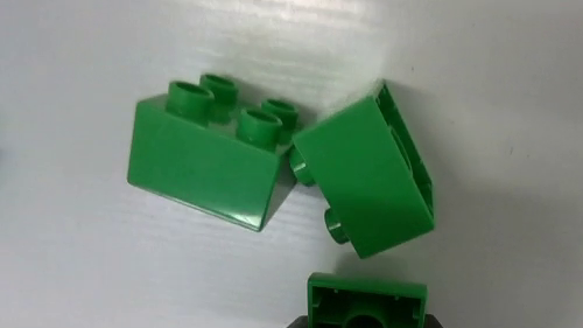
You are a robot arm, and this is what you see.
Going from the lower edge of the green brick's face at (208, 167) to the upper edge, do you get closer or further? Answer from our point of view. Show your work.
Normal (right, down, forward): x=-0.25, y=0.20, z=-0.95
Result: Closer.

